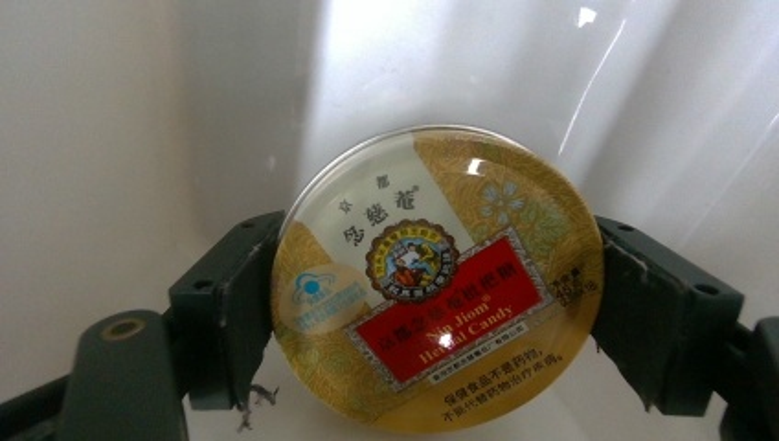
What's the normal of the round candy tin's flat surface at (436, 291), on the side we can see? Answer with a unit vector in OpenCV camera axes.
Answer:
(0.05, 0.27, -0.96)
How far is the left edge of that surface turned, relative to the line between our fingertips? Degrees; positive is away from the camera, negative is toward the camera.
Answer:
-2
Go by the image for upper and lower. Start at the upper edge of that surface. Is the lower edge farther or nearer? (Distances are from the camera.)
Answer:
Farther.
